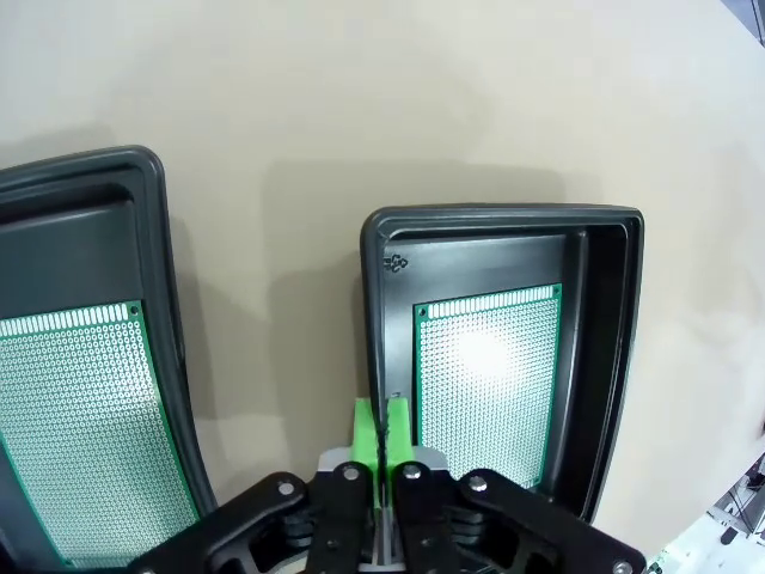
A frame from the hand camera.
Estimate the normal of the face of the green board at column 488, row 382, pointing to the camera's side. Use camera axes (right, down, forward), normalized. [0.34, 0.19, -0.92]
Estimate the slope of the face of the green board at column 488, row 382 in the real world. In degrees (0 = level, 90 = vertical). 3 degrees
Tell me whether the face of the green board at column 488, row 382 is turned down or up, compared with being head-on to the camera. Down
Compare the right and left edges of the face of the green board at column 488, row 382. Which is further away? Right
